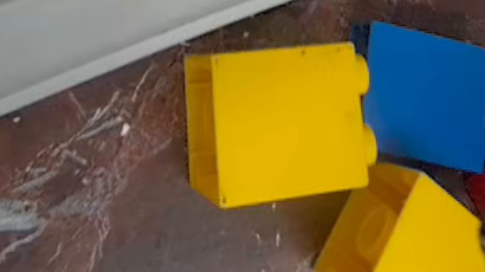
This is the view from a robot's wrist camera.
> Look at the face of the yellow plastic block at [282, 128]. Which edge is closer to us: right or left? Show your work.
Normal (right, down, forward): [0.28, 0.09, -0.96]
Result: Left
